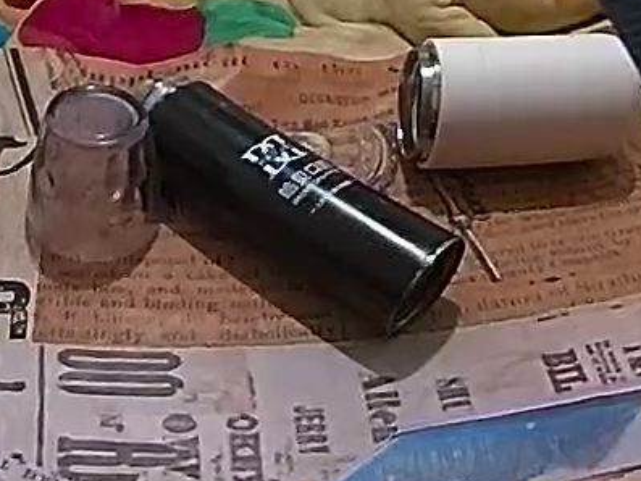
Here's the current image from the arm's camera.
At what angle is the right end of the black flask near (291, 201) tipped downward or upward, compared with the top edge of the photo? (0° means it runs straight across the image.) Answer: down by 32°
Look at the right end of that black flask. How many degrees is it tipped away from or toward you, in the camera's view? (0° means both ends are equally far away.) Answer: toward by 25°
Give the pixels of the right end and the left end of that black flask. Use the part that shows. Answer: (445, 291) and (143, 101)
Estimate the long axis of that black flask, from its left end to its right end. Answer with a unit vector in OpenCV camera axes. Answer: x=0.76, y=0.53, z=-0.37
